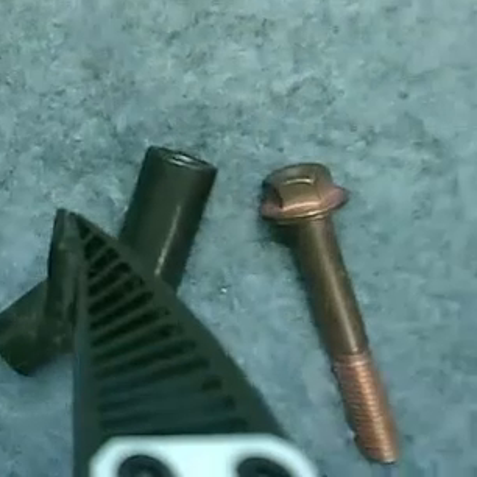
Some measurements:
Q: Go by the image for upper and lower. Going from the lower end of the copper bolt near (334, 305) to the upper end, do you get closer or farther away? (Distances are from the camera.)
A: Closer.
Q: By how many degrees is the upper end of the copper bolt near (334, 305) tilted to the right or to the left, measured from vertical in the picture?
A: Left by 18 degrees.
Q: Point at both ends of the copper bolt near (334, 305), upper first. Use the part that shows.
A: (289, 166) and (383, 463)
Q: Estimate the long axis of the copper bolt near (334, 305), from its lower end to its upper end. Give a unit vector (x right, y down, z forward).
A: (-0.26, -0.89, -0.36)
